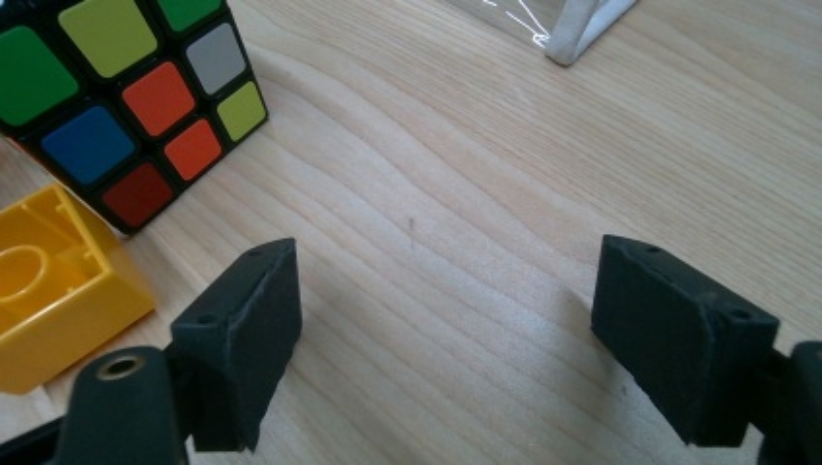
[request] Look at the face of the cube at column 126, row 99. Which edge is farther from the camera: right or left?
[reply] right
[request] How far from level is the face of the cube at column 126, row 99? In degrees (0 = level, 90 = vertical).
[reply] 88°
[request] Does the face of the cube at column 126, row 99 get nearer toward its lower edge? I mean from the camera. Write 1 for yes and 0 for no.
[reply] 0
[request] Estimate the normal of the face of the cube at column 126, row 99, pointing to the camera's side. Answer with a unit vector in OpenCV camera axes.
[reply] [0.83, 0.46, -0.31]
